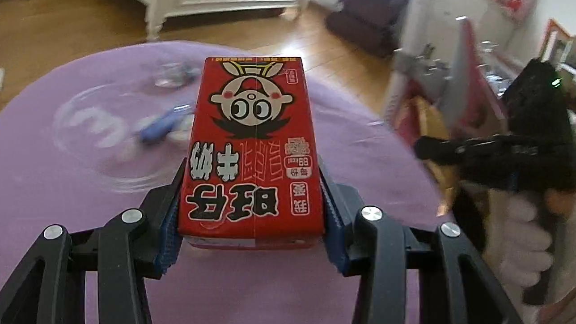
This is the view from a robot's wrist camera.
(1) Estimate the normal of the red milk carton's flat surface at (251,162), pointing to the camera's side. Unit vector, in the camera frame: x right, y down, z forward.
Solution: (0.08, -0.41, -0.91)
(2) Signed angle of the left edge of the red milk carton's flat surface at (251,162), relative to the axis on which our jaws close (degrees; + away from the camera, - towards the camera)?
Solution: 3
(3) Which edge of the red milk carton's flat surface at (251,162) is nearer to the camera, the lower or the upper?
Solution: Lower.
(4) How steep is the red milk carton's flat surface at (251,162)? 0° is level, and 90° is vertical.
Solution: 25 degrees.
